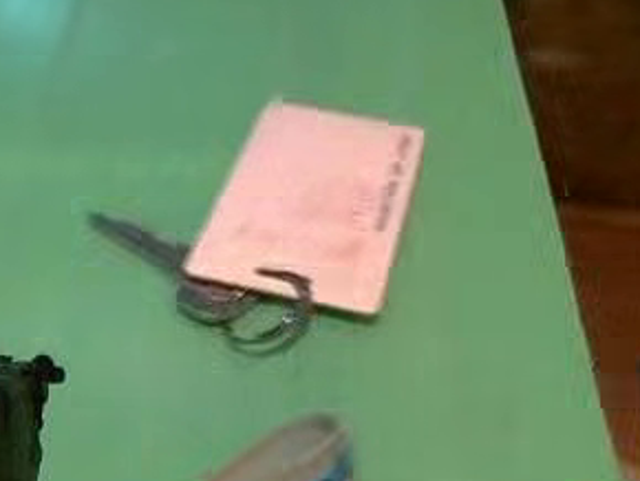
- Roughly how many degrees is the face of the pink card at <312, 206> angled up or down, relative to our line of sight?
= Up by 48°
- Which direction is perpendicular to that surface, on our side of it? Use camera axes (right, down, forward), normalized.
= [0.06, -0.72, -0.69]
